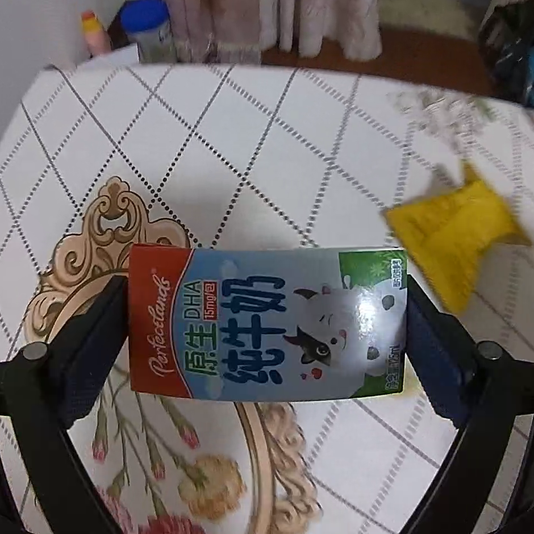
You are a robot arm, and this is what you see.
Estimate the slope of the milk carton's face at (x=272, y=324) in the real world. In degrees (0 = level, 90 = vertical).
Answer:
11 deg
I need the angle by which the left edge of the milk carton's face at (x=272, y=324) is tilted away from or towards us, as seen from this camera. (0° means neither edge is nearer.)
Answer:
1 deg towards
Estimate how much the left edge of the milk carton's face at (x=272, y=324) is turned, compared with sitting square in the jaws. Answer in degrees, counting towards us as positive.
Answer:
-2
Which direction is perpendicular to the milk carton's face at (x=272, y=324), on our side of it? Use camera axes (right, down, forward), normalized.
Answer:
x=-0.01, y=-0.05, z=-1.00
